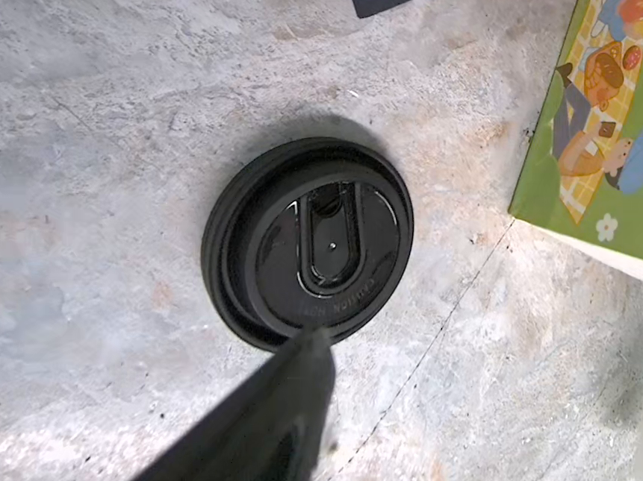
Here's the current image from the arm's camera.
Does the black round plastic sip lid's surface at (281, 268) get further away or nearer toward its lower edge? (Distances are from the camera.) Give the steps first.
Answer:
Normal (right, down, forward): x=0.33, y=0.22, z=-0.92
Result: further away
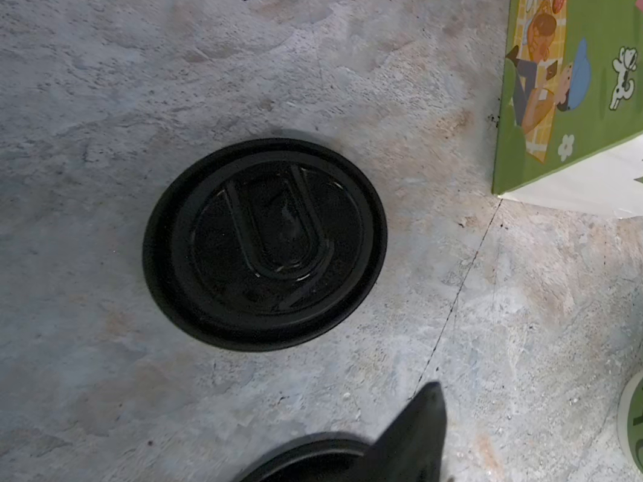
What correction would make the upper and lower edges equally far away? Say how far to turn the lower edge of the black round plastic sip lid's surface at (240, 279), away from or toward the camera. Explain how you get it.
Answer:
Normal (right, down, forward): x=0.11, y=-0.10, z=-0.99
Result: turn it away from the camera by 2°
